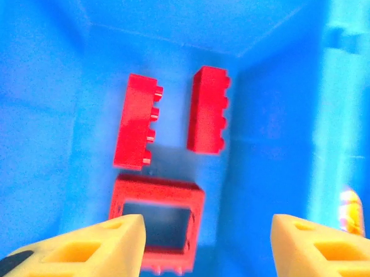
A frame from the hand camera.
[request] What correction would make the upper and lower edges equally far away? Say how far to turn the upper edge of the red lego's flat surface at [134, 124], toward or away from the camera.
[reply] Turn it 5 degrees toward the camera
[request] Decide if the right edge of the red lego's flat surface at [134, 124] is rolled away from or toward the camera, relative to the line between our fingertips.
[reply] Away
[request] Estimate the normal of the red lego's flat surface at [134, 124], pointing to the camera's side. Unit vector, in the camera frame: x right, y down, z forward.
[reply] [0.12, -0.03, -0.99]
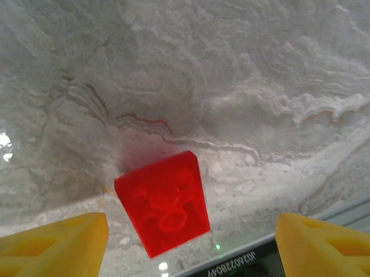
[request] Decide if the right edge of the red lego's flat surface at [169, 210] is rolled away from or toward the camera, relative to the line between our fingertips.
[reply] Away
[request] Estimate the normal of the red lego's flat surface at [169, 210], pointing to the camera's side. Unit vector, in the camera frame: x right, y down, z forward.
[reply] [0.33, 0.48, -0.81]
